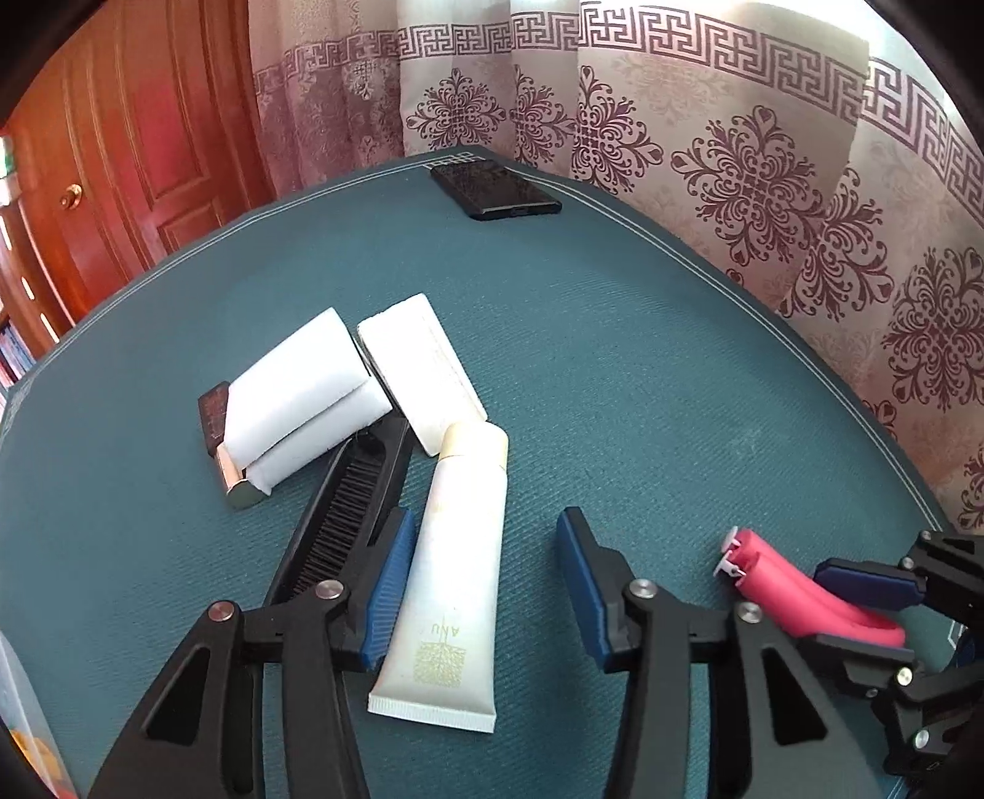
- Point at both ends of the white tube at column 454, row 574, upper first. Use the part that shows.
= column 480, row 421 and column 428, row 724
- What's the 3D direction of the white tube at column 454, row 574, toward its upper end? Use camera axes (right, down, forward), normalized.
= (0.11, -0.72, 0.69)
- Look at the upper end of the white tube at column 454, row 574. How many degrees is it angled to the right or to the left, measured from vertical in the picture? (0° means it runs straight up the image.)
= Right by 10 degrees
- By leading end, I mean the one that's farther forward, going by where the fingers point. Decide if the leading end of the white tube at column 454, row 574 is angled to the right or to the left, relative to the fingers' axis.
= Right
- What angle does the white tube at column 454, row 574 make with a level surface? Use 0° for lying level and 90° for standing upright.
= 5 degrees
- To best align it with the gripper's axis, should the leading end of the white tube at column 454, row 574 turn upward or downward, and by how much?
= Turn it down by 34 degrees
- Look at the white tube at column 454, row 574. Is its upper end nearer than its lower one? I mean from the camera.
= No
